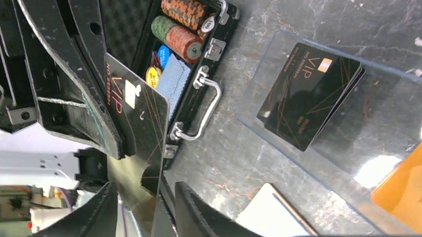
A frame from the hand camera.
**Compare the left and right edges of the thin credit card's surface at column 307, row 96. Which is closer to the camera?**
right

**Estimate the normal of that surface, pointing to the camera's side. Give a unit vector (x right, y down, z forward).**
[-0.76, -0.13, -0.64]

